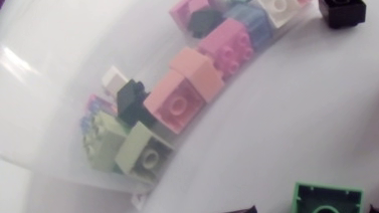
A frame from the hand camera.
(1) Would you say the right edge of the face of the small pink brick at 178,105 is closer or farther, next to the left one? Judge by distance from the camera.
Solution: farther
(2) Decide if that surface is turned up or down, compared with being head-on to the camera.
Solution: down
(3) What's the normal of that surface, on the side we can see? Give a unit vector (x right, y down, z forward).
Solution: (0.55, 0.37, -0.75)
